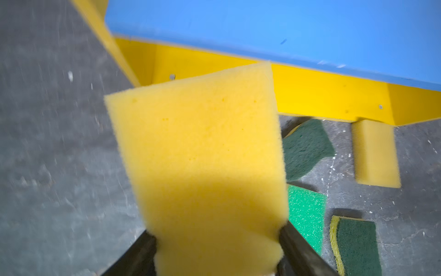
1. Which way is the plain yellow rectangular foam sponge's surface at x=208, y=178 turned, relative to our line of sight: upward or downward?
Down
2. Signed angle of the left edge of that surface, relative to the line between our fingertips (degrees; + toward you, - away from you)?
4
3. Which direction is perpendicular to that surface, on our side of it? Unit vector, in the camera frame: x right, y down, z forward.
(0.08, 0.19, -0.98)
